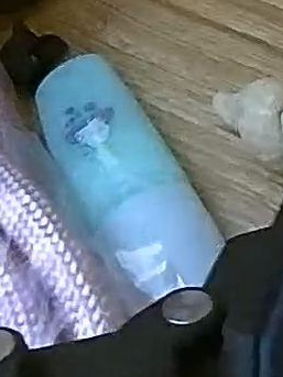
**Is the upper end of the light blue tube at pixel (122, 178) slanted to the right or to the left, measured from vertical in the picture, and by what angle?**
to the left by 29 degrees

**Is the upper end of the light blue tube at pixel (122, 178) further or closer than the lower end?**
further

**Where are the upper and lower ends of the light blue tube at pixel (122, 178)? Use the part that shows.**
(62, 60) and (191, 291)

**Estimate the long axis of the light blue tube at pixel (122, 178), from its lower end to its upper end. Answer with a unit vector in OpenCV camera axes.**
x=-0.41, y=-0.69, z=0.59

